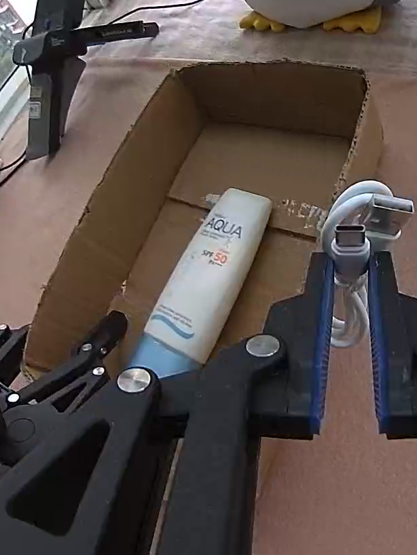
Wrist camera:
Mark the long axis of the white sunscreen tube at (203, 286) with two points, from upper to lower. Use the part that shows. (255, 190) and (156, 381)
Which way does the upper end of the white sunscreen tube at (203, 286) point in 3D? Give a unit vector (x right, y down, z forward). x=0.47, y=-0.87, z=0.19
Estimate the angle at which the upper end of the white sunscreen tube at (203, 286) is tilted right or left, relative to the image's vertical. 27 degrees right
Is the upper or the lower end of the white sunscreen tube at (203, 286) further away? upper
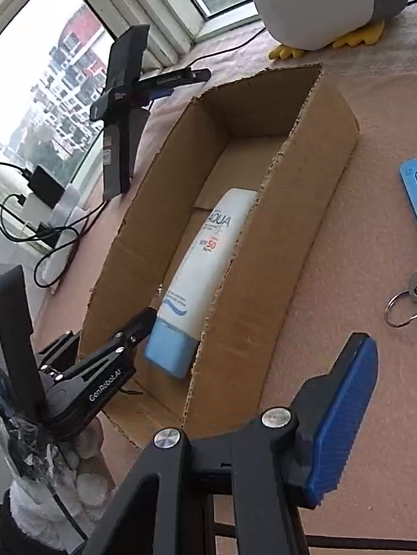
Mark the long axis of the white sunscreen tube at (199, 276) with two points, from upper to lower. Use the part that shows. (245, 186) and (164, 371)
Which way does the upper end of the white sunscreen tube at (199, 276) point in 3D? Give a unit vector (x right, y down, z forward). x=0.44, y=-0.89, z=0.15
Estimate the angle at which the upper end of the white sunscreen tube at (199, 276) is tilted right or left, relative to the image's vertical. 24 degrees right
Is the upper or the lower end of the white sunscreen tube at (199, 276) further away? upper
